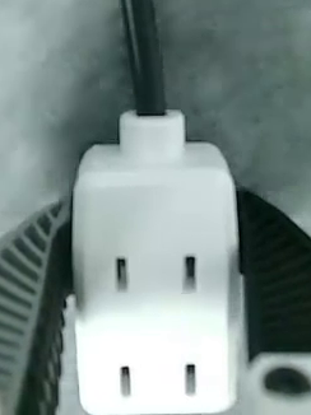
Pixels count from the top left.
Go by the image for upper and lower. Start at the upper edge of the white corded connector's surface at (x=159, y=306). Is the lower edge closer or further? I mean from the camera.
Further.
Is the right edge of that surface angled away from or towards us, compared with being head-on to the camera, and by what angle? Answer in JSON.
{"direction": "towards", "degrees": 4}
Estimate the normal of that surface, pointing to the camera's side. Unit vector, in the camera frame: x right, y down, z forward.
(-0.06, 0.33, -0.94)
